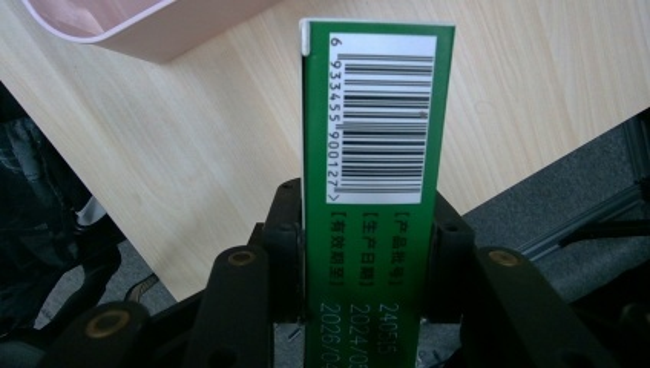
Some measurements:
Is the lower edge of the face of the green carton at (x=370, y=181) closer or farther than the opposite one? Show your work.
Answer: Normal (right, down, forward): [0.05, 0.29, -0.96]
Result: farther
